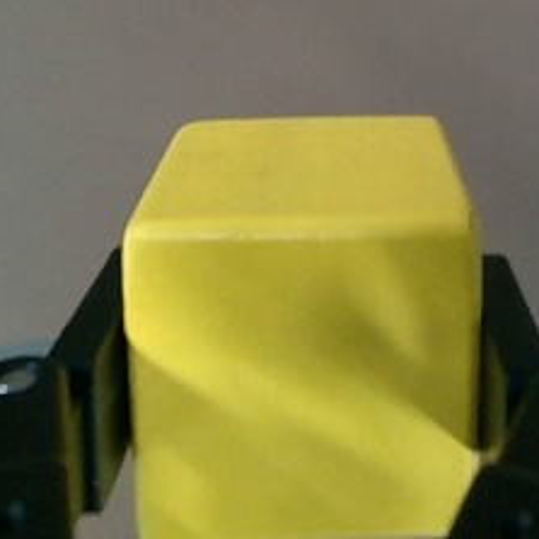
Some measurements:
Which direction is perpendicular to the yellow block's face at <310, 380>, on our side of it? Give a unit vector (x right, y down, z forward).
[-0.09, 0.44, -0.90]
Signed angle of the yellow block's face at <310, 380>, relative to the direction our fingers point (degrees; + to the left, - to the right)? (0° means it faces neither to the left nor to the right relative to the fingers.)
-1
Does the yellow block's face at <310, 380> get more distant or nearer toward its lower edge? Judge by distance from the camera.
more distant
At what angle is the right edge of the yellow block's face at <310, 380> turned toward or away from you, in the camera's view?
3 degrees toward me
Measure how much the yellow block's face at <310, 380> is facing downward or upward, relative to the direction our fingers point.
1 degree downward
